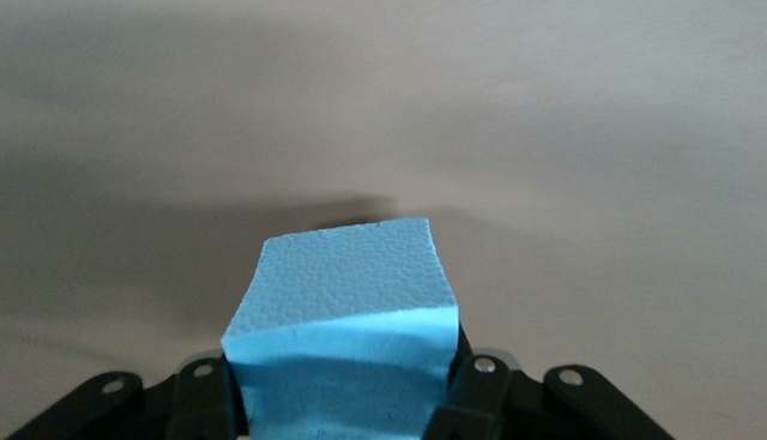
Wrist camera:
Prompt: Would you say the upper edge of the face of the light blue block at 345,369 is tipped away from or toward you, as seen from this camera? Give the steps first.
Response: Normal (right, down, forward): [0.08, 0.27, -0.96]
Result: Toward.

